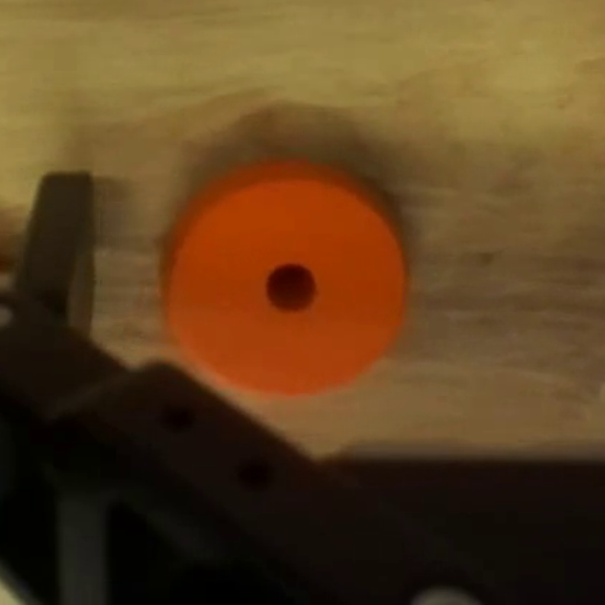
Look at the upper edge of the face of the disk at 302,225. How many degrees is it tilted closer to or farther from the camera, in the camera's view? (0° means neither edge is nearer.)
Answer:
closer by 20 degrees
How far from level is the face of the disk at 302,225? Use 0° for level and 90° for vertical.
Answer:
1 degree
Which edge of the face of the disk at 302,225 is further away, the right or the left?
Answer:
right
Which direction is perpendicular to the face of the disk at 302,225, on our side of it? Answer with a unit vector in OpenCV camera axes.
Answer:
(0.13, 0.41, -0.90)
